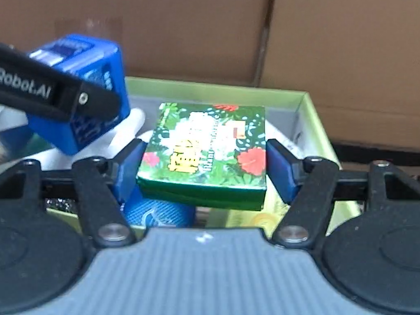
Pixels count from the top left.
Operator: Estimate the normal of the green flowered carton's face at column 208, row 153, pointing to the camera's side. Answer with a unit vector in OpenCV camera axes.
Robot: [-0.03, -0.62, -0.79]
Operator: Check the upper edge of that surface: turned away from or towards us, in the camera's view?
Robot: away from us
